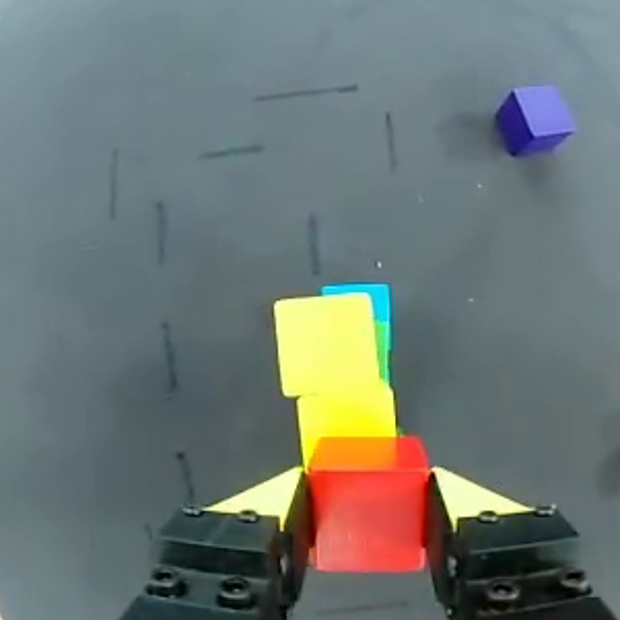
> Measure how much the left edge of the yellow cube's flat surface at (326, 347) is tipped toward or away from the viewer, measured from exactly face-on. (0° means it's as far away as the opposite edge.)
away from the viewer by 2°
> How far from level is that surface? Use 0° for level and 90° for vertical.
1°
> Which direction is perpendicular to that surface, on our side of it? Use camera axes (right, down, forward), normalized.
[-0.07, -0.03, -1.00]
